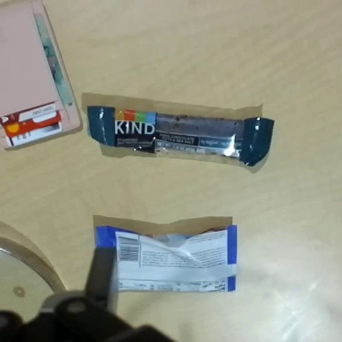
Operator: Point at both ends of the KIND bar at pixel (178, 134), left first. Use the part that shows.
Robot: (86, 125) and (270, 143)
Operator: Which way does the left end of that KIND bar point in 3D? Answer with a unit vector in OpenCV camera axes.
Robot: x=-0.99, y=-0.10, z=-0.04
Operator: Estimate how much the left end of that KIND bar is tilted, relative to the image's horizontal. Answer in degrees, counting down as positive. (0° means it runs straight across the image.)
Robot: -6
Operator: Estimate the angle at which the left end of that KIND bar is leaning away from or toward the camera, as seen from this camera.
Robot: 3 degrees toward the camera
